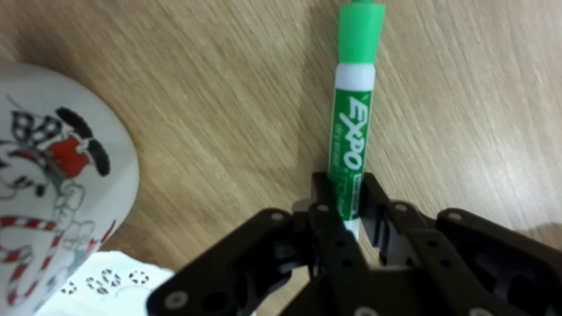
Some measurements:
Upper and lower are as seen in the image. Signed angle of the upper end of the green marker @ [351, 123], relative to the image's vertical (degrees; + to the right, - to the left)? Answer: 4
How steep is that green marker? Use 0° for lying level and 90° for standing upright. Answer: 2°
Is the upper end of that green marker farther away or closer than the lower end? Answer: closer
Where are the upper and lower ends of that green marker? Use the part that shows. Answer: [360, 0] and [343, 236]
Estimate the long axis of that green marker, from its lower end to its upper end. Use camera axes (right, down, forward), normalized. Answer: (-0.01, -0.93, -0.36)
